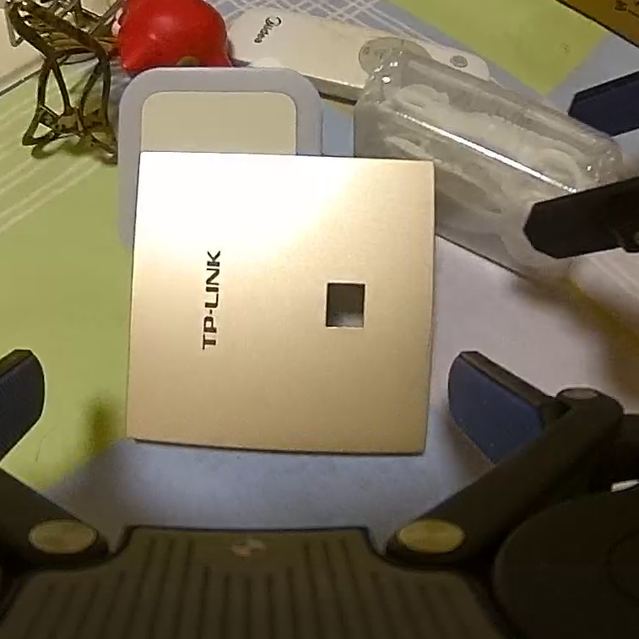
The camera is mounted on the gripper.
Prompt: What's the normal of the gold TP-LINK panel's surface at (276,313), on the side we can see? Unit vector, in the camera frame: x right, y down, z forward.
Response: (0.04, 0.03, -1.00)

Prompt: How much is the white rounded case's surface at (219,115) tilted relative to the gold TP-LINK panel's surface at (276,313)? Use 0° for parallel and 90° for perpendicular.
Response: 2 deg

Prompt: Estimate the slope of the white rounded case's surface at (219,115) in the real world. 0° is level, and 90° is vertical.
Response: 29 deg

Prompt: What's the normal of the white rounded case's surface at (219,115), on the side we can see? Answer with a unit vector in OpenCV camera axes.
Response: (0.03, 0.06, -1.00)

